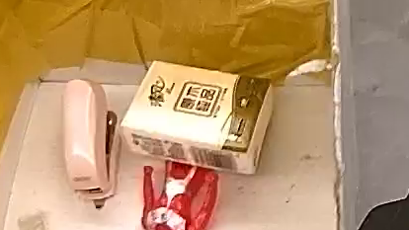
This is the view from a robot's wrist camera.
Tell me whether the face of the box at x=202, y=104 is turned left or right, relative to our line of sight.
left

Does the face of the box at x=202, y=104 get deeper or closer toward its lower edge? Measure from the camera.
closer

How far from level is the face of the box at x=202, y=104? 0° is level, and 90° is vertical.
7°

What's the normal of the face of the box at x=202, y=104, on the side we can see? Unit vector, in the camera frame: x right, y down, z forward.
(-0.17, -0.69, -0.70)

